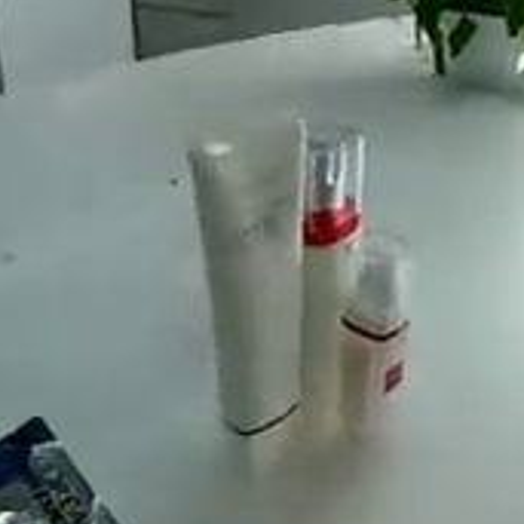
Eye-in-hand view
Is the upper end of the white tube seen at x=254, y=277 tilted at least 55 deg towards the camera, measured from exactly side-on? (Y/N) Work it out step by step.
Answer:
Ends: upper x=247, y=121; lower x=262, y=433
Axis, lower to upper (right, down, forward): (-0.04, -0.89, -0.46)
Result: N
